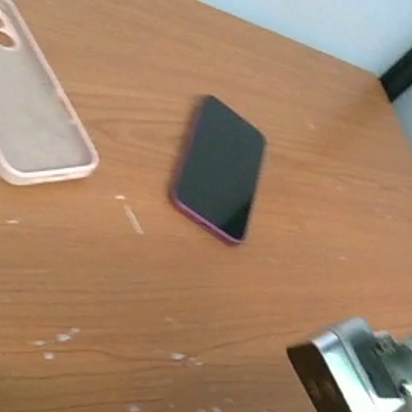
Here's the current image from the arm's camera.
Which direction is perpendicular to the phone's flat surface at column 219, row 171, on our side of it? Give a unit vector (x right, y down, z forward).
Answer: x=0.58, y=-0.55, z=-0.60
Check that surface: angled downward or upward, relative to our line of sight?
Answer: upward
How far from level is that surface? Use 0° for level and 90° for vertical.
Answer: 1°
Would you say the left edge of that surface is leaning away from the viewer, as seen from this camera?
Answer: nope
